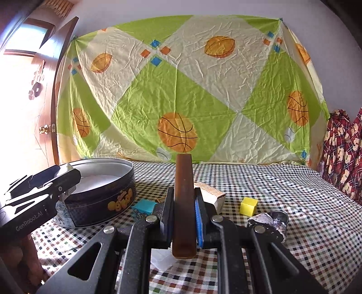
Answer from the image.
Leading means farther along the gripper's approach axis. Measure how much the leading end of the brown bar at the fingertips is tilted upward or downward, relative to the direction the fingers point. 27° upward
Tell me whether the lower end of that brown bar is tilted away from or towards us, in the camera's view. Towards us
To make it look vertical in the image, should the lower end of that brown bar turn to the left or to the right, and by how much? Turn it 1° to the left
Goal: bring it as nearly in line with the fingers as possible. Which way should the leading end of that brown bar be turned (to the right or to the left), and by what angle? Turn it 1° to the right
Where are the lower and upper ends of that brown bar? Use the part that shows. (x=184, y=258) and (x=183, y=153)
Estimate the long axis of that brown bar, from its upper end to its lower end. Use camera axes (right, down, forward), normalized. x=0.00, y=0.62, z=-0.78
